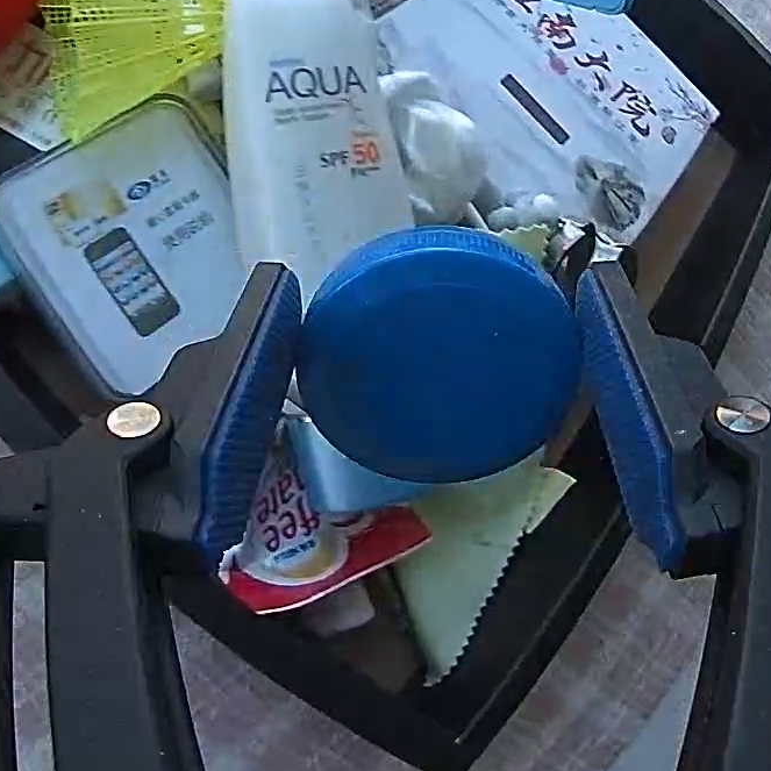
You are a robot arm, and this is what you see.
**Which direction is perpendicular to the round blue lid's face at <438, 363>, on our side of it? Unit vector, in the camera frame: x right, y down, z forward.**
[-0.02, 0.52, -0.85]

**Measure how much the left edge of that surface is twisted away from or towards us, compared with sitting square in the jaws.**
Towards us by 2°

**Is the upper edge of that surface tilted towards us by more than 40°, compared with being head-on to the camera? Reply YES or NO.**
NO

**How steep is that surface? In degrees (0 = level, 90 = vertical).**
44°

